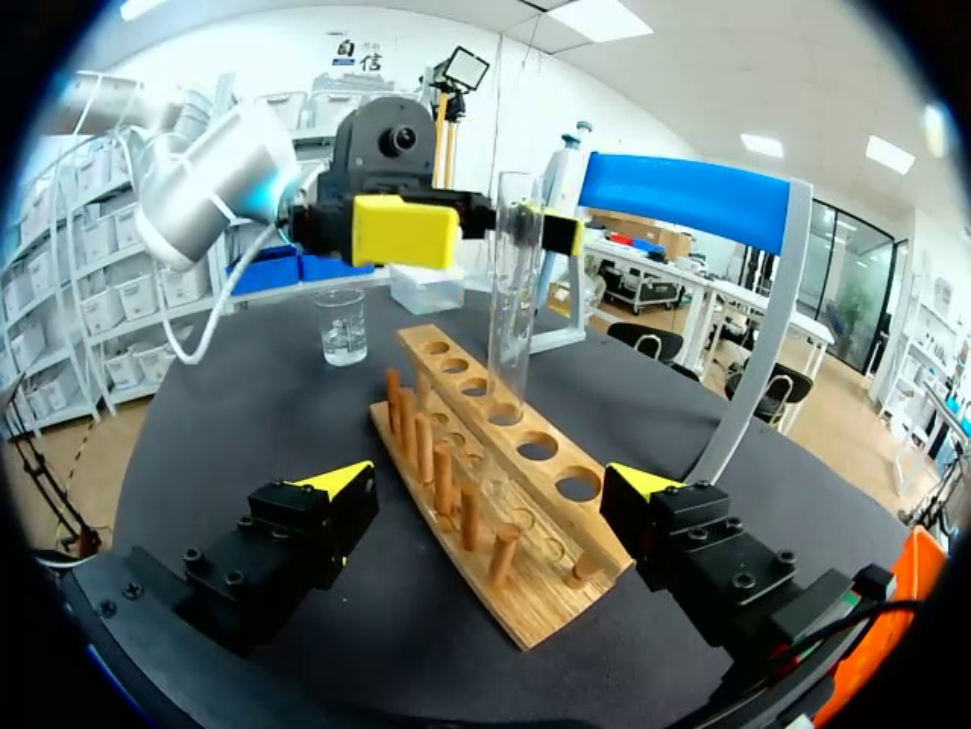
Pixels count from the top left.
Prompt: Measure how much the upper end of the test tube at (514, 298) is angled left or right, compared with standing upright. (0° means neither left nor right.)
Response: left by 1 degree

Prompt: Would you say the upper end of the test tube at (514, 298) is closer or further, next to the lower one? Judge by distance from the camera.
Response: closer

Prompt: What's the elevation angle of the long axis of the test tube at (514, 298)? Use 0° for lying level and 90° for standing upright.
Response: 88 degrees

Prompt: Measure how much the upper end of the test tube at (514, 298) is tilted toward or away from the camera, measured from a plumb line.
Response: away from the camera by 1 degree

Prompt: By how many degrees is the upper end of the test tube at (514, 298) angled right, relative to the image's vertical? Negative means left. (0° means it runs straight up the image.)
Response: 5

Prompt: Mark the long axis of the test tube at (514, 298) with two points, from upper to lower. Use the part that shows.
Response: (524, 173) and (502, 424)

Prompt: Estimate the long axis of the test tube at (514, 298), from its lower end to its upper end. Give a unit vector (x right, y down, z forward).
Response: (0.05, -0.88, -0.46)

